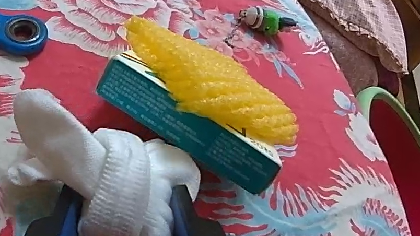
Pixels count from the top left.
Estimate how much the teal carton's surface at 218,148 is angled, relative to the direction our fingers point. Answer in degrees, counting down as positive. 4
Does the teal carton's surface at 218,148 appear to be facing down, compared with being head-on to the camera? yes
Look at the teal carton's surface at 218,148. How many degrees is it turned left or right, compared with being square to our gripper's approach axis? 14° left
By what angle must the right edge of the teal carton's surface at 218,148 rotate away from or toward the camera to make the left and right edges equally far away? turn it 2° toward the camera
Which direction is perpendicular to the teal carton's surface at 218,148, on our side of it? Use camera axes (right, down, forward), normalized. [0.01, 0.34, -0.94]
